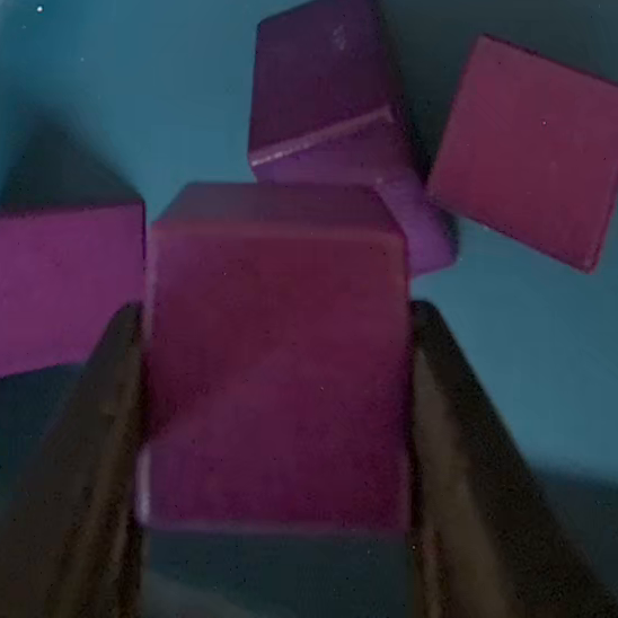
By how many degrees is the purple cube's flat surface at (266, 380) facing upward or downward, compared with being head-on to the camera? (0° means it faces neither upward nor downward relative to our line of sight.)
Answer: Down by 21°.
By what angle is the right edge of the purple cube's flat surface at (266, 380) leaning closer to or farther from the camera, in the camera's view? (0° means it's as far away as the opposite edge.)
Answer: Closer by 3°.
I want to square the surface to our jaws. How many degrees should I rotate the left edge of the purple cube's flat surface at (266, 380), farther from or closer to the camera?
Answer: Turn it closer to the camera by 2°.
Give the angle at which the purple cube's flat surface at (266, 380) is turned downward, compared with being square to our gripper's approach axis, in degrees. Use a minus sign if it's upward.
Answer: -35
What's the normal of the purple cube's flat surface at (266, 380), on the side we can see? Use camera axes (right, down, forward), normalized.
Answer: (0.01, 0.30, -0.95)
